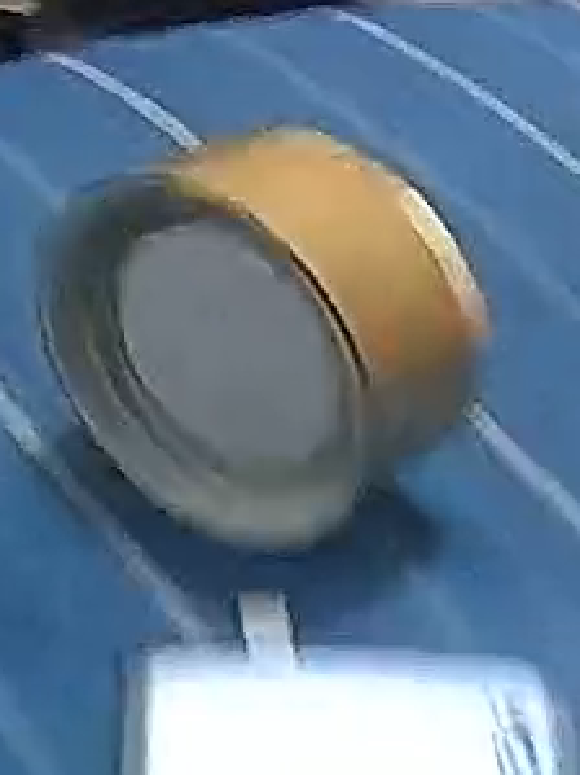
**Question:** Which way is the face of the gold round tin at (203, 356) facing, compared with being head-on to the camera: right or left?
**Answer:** left

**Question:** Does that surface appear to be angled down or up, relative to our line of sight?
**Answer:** down

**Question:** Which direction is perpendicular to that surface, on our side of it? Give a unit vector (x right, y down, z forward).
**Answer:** (-0.62, 0.33, -0.71)

